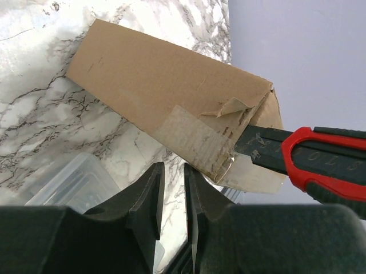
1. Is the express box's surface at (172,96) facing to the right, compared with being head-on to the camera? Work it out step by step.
Normal (right, down, forward): (-0.50, -0.23, -0.83)
Result: no
